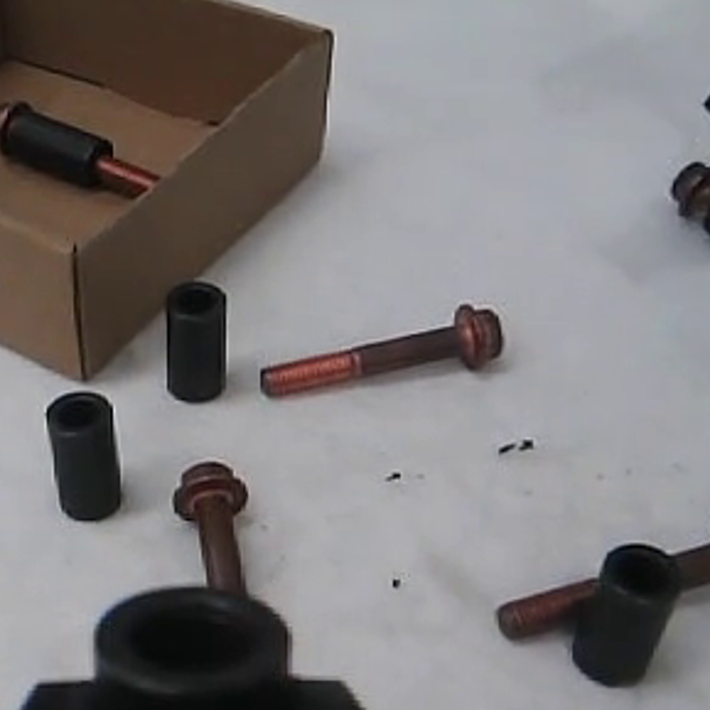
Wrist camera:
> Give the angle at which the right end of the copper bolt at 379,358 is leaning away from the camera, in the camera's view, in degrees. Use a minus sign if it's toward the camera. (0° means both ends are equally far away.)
18
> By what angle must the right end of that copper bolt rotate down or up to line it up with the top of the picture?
Turn it 13 degrees down.
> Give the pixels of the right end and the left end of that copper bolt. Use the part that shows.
502,330 and 260,384
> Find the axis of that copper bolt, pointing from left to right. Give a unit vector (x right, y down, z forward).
[0.94, -0.21, 0.29]
